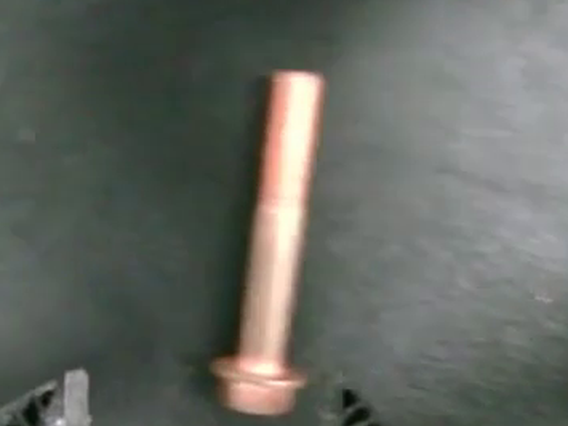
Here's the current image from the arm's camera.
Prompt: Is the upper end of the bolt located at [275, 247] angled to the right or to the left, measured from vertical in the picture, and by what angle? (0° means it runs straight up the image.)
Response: 8 deg right

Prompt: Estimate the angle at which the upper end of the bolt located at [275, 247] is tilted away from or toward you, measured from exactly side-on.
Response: 5 deg toward

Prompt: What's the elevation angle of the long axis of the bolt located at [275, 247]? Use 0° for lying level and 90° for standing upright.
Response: 3 deg

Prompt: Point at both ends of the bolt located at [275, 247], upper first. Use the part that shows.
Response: [301, 70] and [252, 414]

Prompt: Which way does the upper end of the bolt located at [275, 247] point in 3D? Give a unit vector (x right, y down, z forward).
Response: [0.13, -0.99, -0.04]

